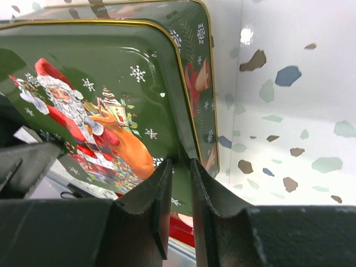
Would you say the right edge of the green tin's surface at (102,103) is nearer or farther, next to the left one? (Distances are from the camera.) nearer
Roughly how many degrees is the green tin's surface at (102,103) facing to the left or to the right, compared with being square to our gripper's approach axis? 24 degrees left
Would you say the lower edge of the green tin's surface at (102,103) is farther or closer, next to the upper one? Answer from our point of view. farther
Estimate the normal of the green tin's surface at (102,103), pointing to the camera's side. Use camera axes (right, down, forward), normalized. (-0.42, 0.66, -0.62)
